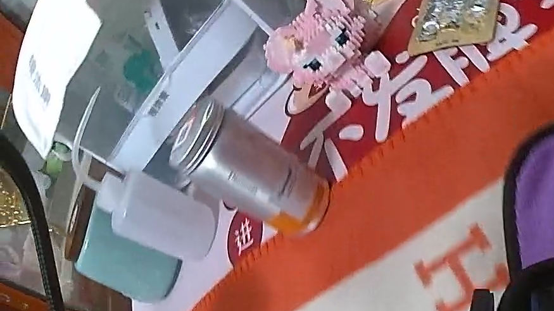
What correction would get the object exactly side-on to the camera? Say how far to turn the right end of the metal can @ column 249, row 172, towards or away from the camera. turn it towards the camera by 23 degrees
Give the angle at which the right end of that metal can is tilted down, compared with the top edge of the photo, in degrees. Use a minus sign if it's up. 34
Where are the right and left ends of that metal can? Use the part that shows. column 321, row 218 and column 180, row 124
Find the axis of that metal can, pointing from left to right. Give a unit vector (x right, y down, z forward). (0.75, 0.51, 0.41)
